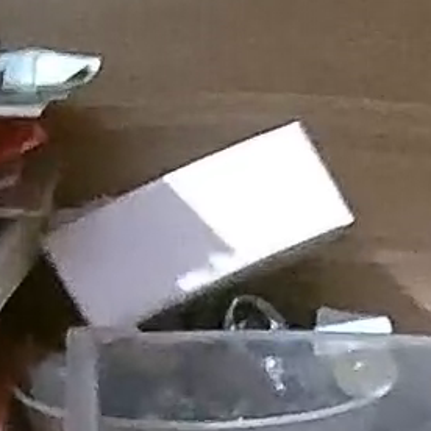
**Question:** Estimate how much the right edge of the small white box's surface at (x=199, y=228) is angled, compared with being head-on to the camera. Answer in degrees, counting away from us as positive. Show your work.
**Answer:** Normal (right, down, forward): [0.04, -0.14, -0.99]
Result: 1

